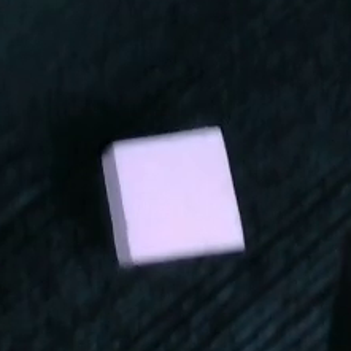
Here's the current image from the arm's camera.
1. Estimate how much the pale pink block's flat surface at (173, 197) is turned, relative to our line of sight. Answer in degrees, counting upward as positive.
6
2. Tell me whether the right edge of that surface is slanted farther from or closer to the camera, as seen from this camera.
Farther
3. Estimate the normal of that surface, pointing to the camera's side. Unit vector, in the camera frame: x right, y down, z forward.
[0.14, -0.12, -0.98]
